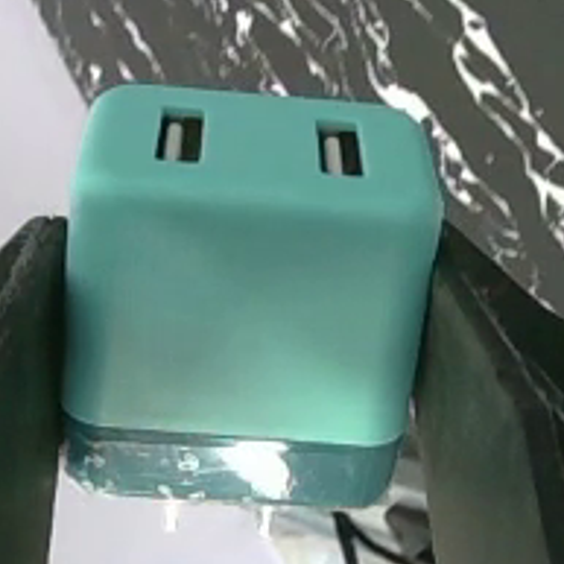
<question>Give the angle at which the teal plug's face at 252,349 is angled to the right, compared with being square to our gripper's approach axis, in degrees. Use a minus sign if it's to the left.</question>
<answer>1</answer>
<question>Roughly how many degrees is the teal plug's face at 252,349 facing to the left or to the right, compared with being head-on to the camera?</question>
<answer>To the right by 1°.</answer>
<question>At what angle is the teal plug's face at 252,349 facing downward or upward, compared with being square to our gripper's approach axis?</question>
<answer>Upward by 28°.</answer>
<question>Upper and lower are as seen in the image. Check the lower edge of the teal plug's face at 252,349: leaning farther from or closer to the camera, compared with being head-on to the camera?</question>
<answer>Farther from the camera.</answer>
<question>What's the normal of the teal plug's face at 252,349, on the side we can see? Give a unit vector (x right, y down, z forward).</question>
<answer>x=0.04, y=0.51, z=-0.86</answer>
